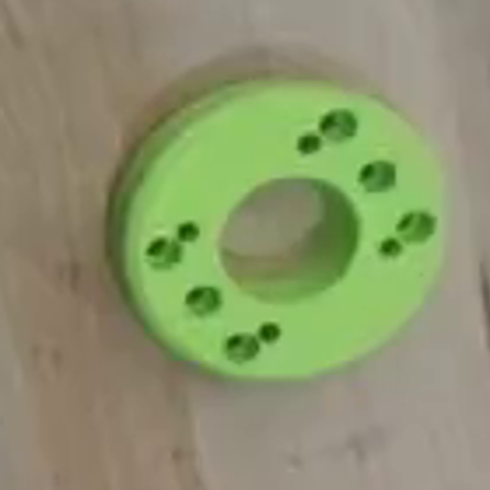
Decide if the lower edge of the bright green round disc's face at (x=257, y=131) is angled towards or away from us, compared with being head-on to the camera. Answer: Away from us
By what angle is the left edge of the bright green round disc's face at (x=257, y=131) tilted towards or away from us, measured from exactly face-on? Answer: Towards us by 25°
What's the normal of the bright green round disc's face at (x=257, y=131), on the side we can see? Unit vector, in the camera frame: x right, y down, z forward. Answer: [0.40, 0.26, -0.88]
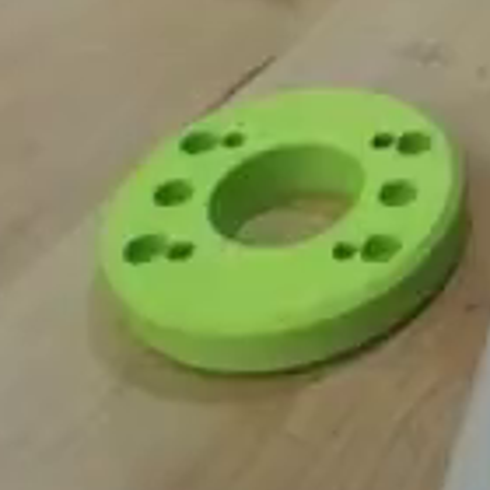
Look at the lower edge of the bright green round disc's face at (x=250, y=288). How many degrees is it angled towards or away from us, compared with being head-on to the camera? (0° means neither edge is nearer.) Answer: Towards us by 41°
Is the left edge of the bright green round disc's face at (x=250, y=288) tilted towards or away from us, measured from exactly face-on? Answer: Away from us
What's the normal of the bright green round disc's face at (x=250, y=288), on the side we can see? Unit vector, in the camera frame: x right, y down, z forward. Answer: [-0.23, -0.66, -0.72]
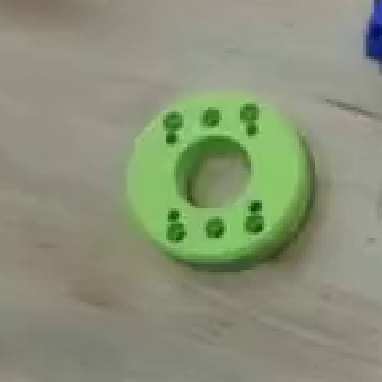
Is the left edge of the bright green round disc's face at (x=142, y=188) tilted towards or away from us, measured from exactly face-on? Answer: Away from us
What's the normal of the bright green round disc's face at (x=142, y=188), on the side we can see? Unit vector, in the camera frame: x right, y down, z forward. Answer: [-0.32, -0.37, -0.87]
